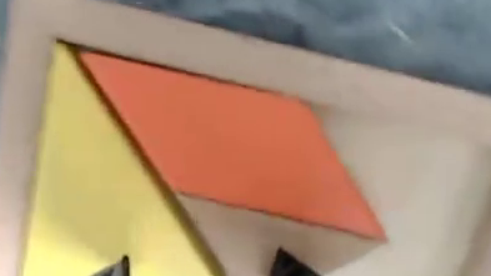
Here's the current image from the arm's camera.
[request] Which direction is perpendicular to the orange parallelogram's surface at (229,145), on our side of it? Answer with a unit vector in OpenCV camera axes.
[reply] x=0.02, y=0.18, z=-0.98
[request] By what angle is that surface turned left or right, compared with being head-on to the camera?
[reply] 0°
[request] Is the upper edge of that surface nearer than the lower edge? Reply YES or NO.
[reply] YES
